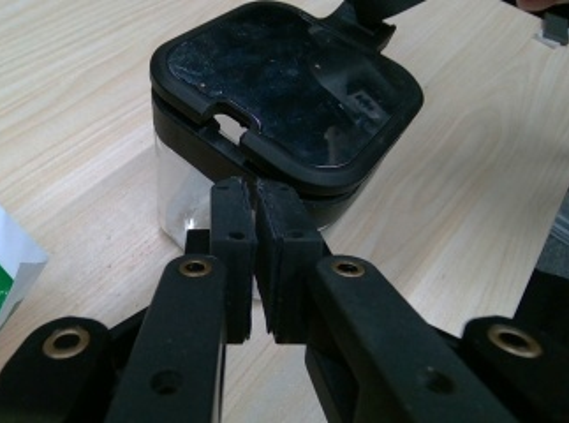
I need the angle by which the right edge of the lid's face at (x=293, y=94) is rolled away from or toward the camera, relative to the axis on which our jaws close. 7 deg away
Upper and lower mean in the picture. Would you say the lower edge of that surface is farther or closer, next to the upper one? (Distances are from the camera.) closer
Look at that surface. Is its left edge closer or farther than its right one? closer
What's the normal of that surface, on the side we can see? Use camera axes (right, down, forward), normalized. x=0.25, y=-0.53, z=-0.81
